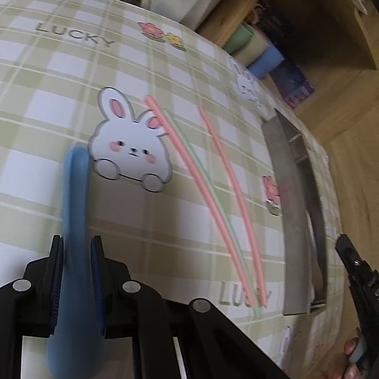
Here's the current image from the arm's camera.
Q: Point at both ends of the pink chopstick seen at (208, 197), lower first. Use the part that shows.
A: (252, 307) and (146, 96)
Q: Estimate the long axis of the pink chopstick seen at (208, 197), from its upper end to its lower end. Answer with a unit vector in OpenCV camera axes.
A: x=0.49, y=0.87, z=0.02
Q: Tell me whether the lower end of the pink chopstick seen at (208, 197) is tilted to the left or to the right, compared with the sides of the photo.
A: right
